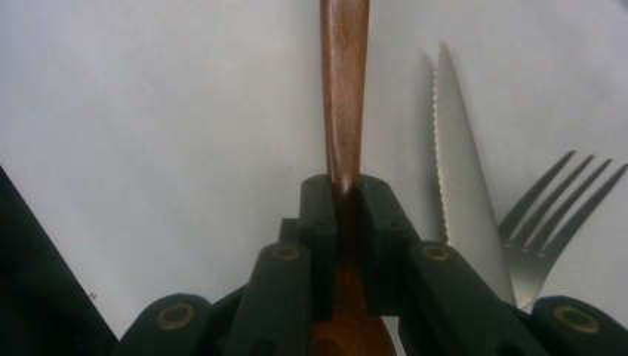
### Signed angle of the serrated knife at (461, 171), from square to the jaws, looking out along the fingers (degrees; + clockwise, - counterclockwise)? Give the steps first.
Ends: upper (435, 45); lower (487, 304)
Axis, lower to upper (right, down, forward): [-0.18, -0.98, 0.05]
Fingers: [-0.01, -0.31, 0.95]
Result: -11

